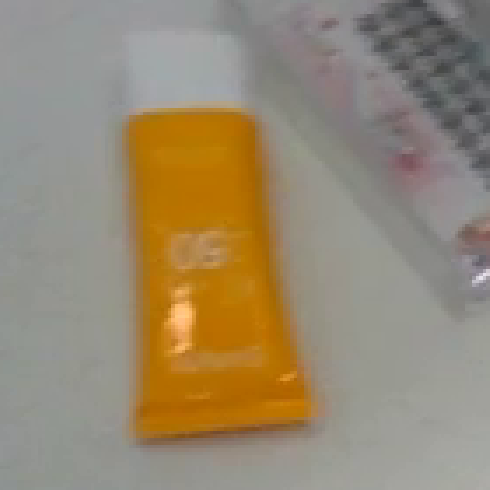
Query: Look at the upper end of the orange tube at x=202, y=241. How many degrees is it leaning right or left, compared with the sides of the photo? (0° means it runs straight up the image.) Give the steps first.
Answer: Ends: upper x=179, y=30; lower x=223, y=436
Result: 6 degrees left
